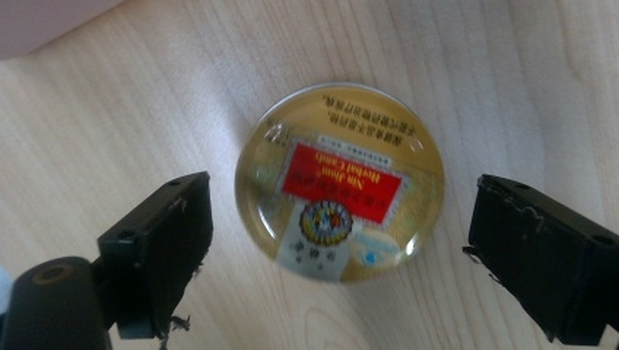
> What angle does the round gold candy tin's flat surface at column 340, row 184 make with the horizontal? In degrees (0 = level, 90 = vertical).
5 deg
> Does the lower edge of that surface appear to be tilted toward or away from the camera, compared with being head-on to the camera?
Away from the camera
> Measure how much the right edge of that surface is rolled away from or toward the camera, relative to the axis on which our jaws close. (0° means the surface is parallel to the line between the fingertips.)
3 deg toward the camera
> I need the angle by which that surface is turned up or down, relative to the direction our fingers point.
3 deg up
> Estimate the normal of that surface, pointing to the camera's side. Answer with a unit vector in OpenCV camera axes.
x=-0.04, y=0.24, z=-0.97
